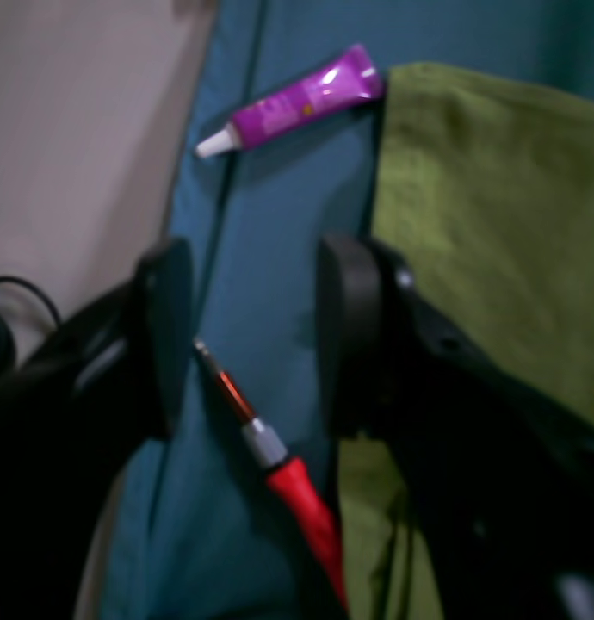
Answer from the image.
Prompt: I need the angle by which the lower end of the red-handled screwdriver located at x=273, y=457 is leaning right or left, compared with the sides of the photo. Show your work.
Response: Ends: lower x=362, y=595; upper x=196, y=337
Result: right by 33°

